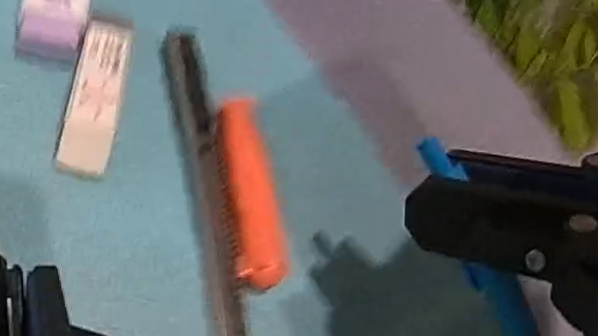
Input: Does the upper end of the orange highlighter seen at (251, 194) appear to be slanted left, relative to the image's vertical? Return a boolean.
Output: true
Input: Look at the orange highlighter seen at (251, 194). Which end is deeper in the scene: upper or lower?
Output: upper
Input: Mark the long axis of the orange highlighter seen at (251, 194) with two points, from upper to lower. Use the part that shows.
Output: (231, 99) and (266, 290)
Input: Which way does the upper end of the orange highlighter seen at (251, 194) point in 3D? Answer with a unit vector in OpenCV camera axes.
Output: (-0.22, -0.85, 0.48)
